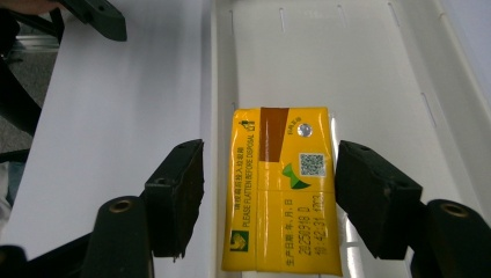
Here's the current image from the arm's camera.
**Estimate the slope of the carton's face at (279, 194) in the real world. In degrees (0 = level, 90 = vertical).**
1°

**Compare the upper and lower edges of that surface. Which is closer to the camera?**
Lower

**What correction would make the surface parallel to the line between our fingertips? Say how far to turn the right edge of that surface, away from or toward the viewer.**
Turn it away from the viewer by 3°

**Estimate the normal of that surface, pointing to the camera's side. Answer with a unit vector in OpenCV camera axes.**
[-0.04, -0.41, -0.91]

